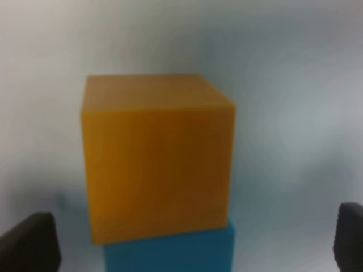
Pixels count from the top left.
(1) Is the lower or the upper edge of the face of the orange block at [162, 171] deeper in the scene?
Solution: the lower edge
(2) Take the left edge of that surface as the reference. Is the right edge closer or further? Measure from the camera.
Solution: further
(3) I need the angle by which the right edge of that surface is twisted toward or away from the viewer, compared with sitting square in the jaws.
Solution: 16° away from the viewer
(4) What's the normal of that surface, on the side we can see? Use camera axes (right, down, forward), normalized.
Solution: x=0.27, y=0.34, z=-0.90
